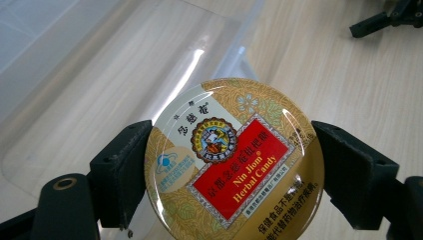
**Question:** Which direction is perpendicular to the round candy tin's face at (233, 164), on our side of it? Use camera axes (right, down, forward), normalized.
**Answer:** [0.03, -0.22, -0.98]

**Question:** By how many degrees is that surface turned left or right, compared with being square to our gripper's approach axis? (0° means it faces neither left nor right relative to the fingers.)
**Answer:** right by 2°

